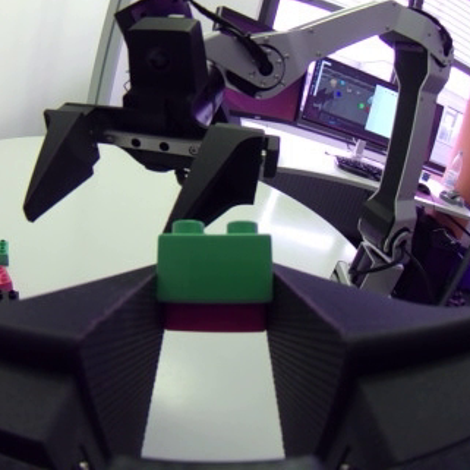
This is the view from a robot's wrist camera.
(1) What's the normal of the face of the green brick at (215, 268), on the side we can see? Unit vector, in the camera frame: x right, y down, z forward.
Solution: (0.06, -0.11, -0.99)
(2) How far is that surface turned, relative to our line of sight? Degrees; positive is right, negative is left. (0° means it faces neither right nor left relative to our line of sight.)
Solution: 0
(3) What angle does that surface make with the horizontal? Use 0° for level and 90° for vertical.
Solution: 56 degrees
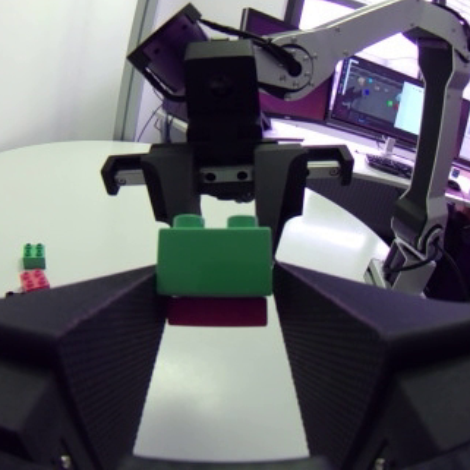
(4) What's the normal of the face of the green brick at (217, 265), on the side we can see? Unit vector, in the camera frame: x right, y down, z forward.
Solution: (-0.01, 0.01, -1.00)
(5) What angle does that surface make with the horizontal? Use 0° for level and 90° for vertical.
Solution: 62 degrees
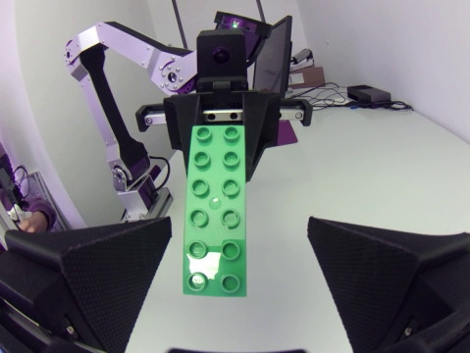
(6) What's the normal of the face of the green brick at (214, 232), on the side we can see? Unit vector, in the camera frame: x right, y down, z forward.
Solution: (-0.04, -0.37, -0.93)
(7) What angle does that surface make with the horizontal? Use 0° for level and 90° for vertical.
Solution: 39 degrees
